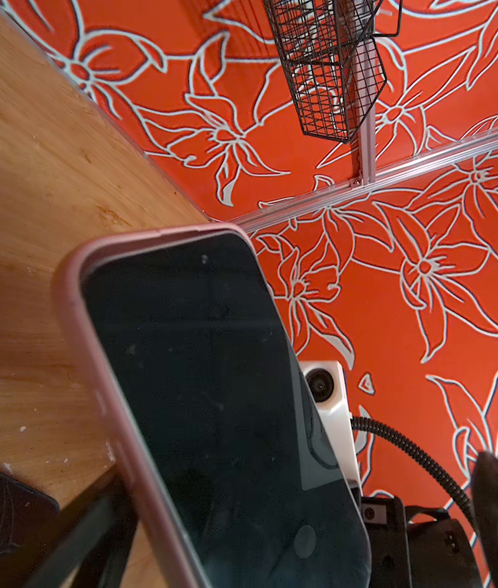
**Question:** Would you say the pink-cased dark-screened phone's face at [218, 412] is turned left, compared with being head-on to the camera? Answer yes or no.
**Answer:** no

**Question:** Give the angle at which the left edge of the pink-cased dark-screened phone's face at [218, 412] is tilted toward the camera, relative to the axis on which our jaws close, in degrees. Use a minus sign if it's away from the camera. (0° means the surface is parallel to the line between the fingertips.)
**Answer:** 51

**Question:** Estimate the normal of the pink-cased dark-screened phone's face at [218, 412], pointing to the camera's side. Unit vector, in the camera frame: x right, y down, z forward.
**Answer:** [0.68, -0.26, -0.69]

